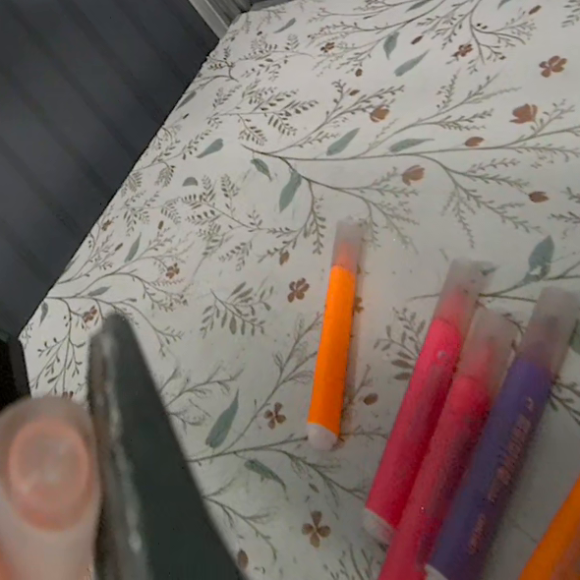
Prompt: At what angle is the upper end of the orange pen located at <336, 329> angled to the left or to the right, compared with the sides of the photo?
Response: to the right by 7 deg

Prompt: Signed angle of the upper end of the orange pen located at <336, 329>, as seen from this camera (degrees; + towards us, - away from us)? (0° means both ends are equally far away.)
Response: -33

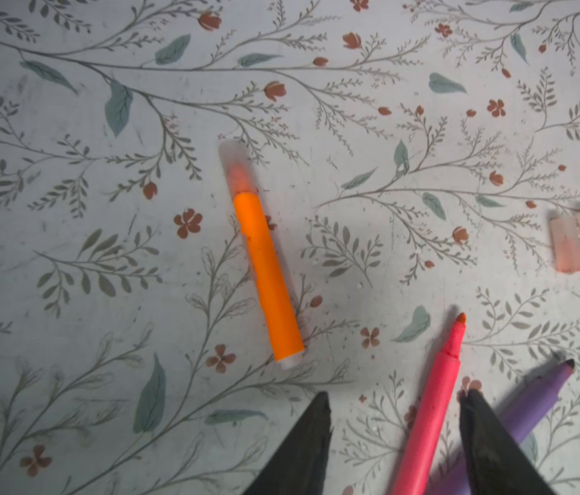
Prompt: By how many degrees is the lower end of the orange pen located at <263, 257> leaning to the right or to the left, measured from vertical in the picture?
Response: to the right by 15 deg

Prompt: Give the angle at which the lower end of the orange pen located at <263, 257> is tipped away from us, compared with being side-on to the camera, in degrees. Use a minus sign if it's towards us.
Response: -22

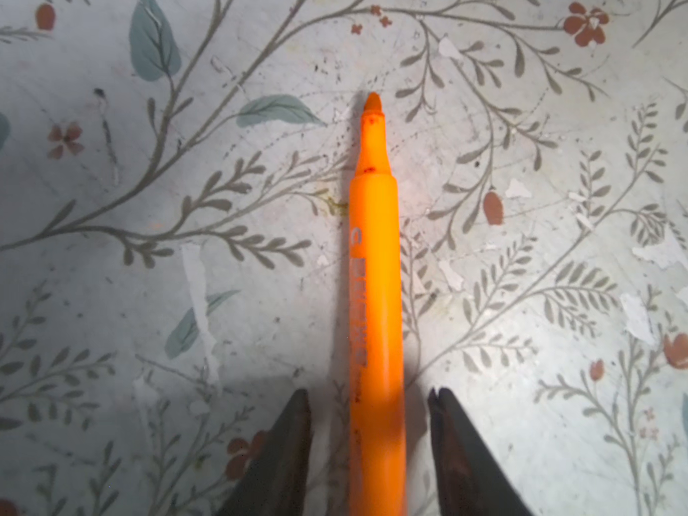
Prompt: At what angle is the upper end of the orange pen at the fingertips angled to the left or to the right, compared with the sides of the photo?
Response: to the left by 1 deg

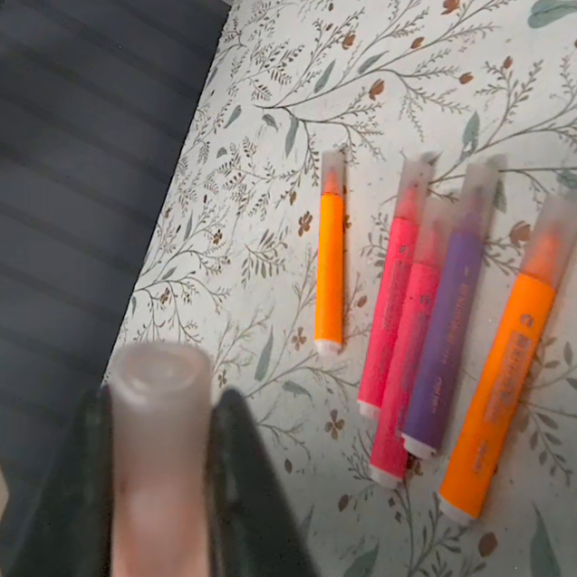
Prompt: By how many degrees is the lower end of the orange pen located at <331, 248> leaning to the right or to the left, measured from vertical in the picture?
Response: to the left by 1 deg

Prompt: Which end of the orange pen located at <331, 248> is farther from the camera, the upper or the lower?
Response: the upper end

